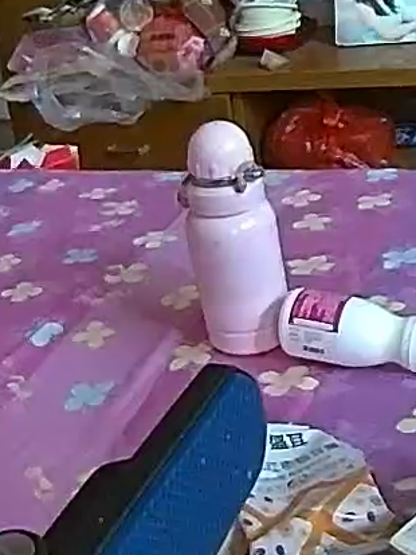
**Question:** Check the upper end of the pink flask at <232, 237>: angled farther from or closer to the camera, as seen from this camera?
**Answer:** Closer.

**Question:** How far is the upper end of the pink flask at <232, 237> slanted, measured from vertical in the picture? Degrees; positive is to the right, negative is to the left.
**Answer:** -7

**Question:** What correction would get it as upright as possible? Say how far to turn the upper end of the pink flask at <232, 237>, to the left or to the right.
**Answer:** Turn it 4 degrees left.

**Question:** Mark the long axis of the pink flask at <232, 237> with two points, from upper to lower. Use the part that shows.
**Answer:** <221, 120> and <248, 354>

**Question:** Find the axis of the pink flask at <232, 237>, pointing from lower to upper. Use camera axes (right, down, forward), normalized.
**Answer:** (-0.12, -0.93, -0.36)

